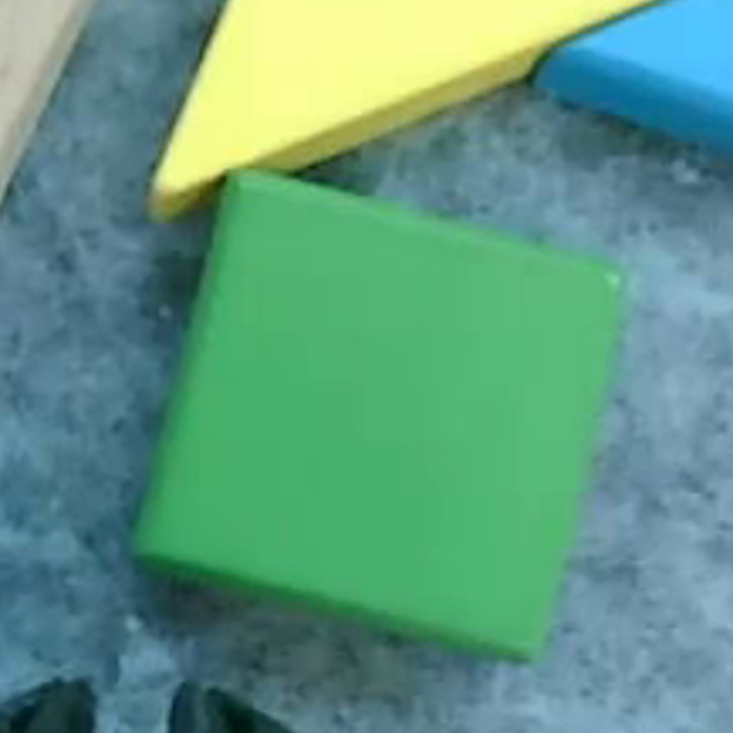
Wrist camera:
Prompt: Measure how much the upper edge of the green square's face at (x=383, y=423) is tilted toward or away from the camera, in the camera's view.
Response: 8° away from the camera.

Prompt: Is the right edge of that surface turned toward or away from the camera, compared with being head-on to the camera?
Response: Away from the camera.

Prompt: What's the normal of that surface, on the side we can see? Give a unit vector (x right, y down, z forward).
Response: [0.15, -0.17, -0.97]

